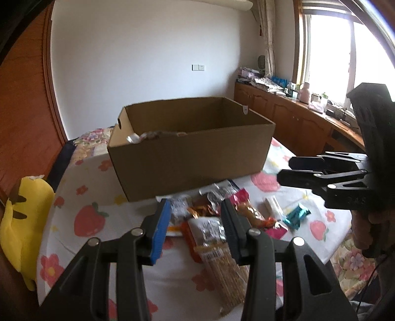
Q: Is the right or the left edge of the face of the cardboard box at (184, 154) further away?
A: The right edge
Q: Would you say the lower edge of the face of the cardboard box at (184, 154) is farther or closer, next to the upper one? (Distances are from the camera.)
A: Farther
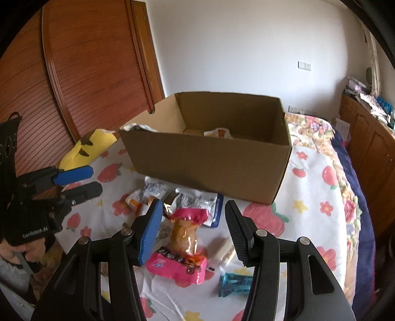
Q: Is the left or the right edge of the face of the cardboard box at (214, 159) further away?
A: The left edge
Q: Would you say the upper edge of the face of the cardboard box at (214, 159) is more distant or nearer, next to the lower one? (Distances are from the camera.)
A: Nearer
